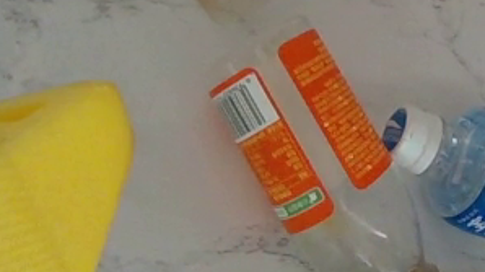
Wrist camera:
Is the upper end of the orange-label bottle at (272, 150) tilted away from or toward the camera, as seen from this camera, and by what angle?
toward by 6 degrees
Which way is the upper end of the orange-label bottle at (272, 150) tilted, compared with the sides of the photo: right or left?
left
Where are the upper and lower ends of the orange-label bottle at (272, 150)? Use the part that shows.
(232, 76) and (314, 227)
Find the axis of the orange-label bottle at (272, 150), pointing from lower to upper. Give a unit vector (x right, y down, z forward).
[-0.49, -0.87, -0.06]
